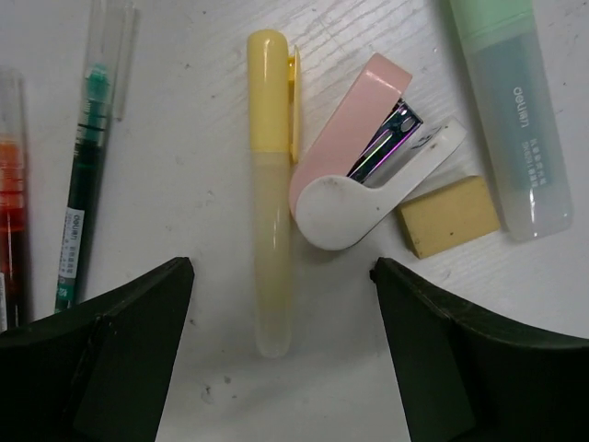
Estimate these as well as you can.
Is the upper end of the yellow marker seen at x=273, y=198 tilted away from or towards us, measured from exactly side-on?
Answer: Towards
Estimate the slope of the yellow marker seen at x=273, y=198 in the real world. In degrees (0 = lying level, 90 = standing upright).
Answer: 4 degrees
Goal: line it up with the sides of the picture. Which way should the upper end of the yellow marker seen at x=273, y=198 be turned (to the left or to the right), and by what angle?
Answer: Turn it 1 degree left
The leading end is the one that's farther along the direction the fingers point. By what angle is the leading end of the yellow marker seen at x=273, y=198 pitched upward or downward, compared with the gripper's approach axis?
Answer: 53 degrees up
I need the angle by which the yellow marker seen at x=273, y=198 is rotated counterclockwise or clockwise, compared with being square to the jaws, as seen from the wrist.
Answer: 3 degrees CW
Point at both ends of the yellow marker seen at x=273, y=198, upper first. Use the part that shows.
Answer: x=275, y=30 and x=271, y=356
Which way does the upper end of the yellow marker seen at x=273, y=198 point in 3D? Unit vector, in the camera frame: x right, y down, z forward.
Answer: (0.02, -0.97, -0.22)
